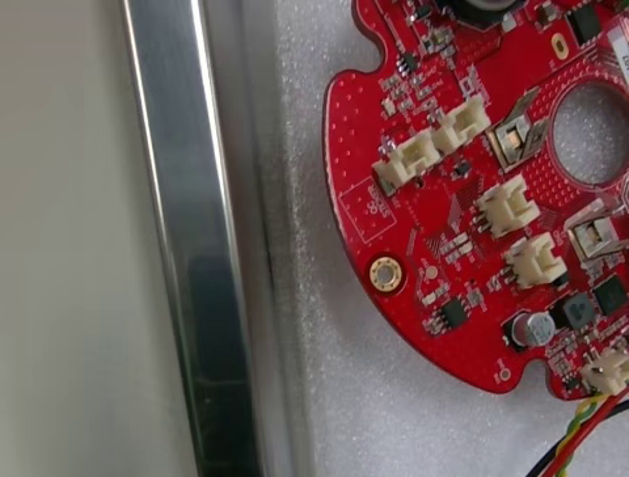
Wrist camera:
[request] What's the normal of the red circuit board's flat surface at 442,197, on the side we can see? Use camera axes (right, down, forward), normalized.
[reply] [0.22, -0.17, -0.96]
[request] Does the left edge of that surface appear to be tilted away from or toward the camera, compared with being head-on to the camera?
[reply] toward the camera
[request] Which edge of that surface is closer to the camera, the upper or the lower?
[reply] the lower edge
